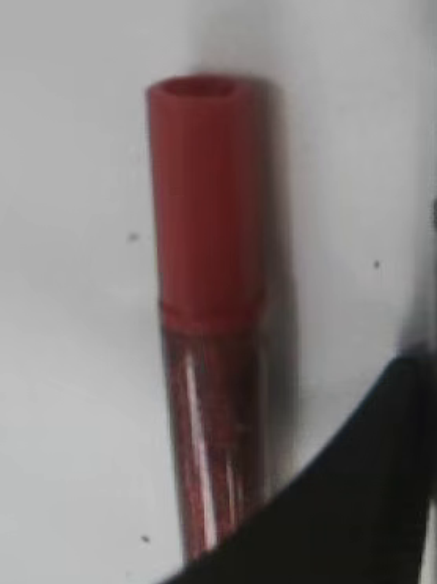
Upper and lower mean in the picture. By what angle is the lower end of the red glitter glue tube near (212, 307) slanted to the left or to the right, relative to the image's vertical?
2° to the right
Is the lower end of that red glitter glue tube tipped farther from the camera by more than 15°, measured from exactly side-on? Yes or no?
yes
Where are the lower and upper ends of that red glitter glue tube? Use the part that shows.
(218, 554) and (206, 75)
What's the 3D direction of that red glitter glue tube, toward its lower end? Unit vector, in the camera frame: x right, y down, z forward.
(0.04, 0.89, 0.45)
